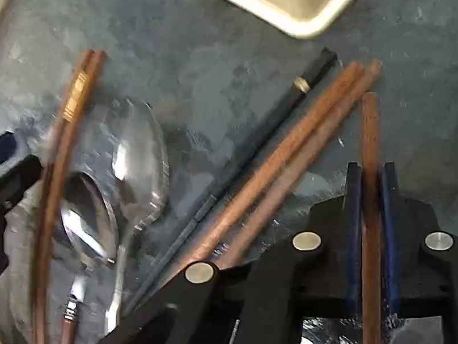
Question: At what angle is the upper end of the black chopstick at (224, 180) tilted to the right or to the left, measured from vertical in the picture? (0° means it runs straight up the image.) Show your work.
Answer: Ends: upper (332, 50); lower (127, 312)
Result: 38 degrees right

